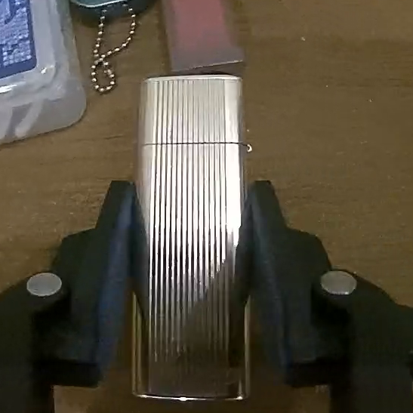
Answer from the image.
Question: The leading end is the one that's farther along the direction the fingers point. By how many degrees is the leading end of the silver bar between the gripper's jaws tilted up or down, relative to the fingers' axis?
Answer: 49° up

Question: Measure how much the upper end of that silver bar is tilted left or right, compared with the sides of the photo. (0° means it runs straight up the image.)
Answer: 2° right

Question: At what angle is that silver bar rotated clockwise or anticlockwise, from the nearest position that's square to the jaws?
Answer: 3° clockwise

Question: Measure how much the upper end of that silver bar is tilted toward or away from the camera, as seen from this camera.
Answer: 6° away from the camera

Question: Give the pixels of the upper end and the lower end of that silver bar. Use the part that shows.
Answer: (194,74) and (182,399)

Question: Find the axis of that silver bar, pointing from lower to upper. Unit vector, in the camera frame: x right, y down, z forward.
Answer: [0.02, -0.99, 0.16]

